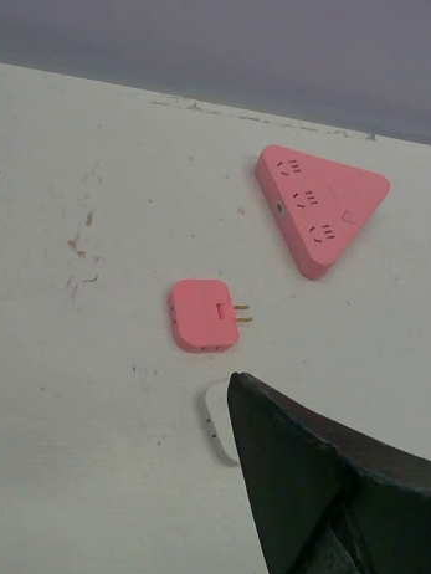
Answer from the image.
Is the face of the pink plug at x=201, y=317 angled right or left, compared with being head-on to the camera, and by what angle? 22 deg right
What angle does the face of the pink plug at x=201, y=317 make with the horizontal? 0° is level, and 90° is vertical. 1 deg
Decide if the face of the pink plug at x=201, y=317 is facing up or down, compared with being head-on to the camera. up
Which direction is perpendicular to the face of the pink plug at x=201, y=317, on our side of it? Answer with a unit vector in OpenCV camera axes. [0.37, -0.46, -0.81]
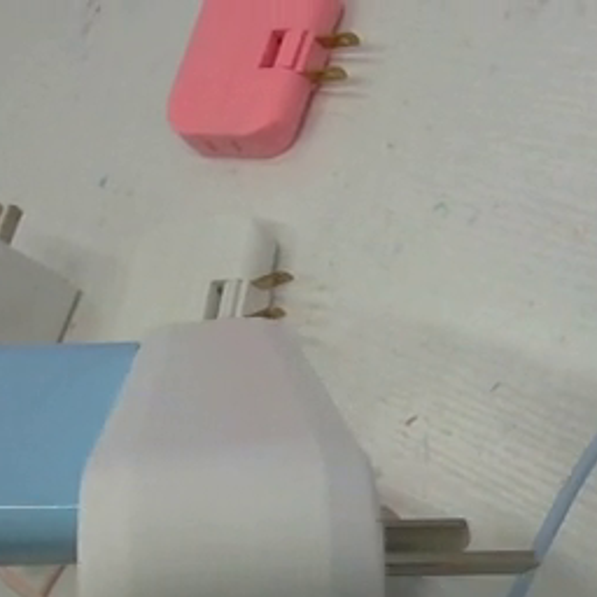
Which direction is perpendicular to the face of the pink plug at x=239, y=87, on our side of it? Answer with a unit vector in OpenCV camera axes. [-0.49, -0.39, -0.78]
